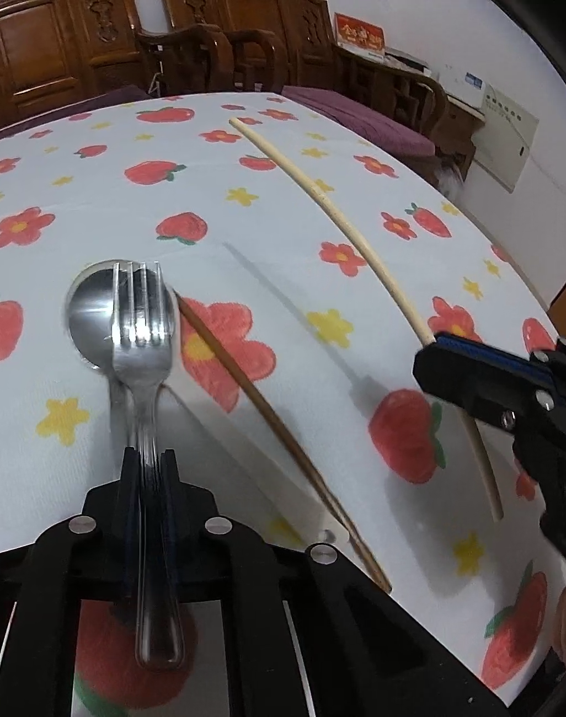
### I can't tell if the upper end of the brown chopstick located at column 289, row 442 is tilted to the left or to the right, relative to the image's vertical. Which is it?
Left.

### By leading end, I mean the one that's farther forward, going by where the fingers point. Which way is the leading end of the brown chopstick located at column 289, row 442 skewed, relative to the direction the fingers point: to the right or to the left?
Left.

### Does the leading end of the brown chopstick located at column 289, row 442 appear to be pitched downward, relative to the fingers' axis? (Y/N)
N

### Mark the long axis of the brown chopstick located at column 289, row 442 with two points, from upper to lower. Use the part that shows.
column 174, row 296 and column 389, row 593

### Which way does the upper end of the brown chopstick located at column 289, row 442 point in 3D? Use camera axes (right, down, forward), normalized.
(-0.63, -0.72, 0.29)

